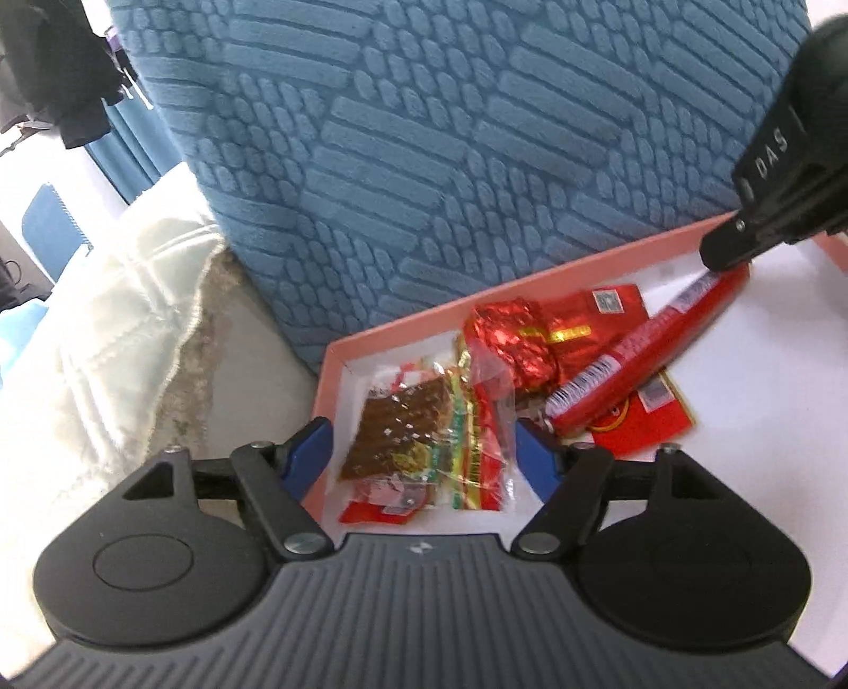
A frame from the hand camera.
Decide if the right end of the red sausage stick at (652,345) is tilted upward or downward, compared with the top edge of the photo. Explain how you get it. Ends: right (744,261); left (550,422)
Result: up
